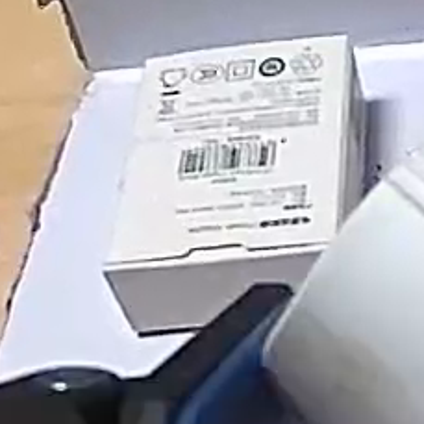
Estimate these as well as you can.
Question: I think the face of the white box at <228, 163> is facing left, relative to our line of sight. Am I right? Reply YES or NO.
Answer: YES

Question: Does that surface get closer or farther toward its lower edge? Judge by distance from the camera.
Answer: Closer.

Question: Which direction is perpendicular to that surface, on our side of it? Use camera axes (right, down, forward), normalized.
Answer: [-0.28, -0.66, -0.70]

